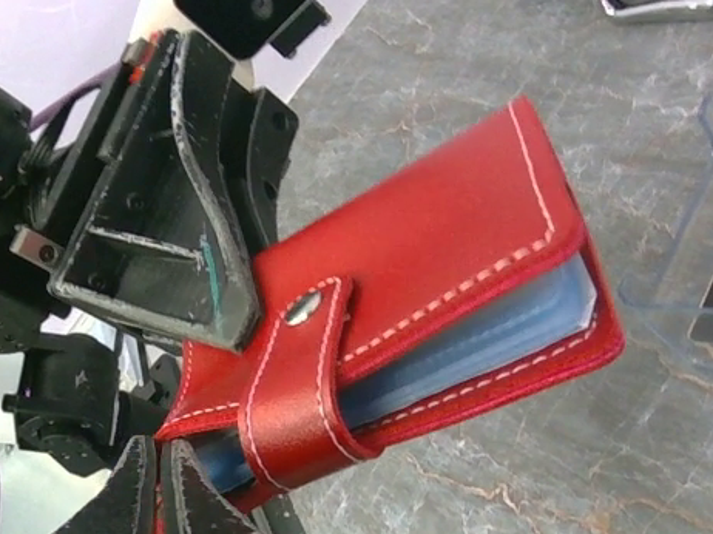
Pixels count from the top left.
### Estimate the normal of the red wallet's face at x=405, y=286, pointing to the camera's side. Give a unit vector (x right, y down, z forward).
(-0.61, -0.61, -0.50)

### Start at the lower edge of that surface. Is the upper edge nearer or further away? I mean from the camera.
further away

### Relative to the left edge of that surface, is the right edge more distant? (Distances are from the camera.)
no

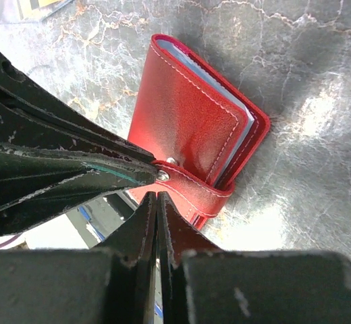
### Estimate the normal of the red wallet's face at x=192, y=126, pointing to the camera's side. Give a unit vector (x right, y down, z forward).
(-0.72, 0.28, -0.63)

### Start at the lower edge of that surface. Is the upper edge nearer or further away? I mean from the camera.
nearer

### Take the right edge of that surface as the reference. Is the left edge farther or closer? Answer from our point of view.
farther

